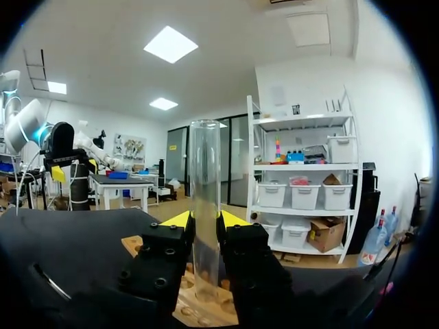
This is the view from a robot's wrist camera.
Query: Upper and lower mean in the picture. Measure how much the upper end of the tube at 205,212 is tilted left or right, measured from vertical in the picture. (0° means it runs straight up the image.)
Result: left by 1 degree
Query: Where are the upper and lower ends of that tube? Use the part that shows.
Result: 204,120 and 208,301
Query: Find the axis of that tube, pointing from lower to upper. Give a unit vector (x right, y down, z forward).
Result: [-0.02, -1.00, 0.03]
